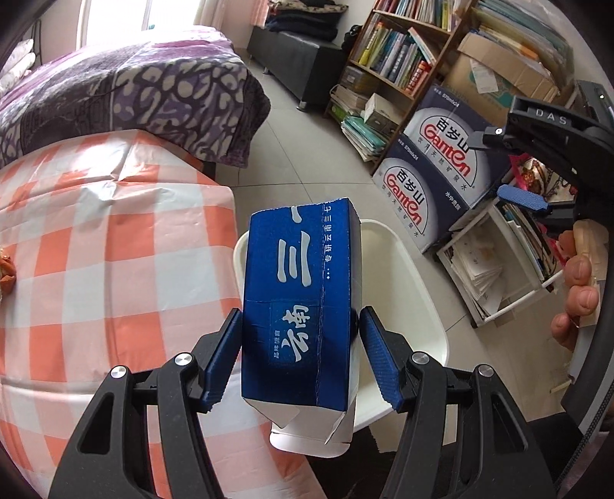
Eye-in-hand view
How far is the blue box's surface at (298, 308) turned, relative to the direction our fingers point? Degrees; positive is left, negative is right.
19

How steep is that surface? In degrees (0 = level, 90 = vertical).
39 degrees

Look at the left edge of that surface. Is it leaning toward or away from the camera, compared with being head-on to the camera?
away from the camera

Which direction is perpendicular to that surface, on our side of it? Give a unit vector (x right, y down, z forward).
(-0.25, -0.25, -0.94)

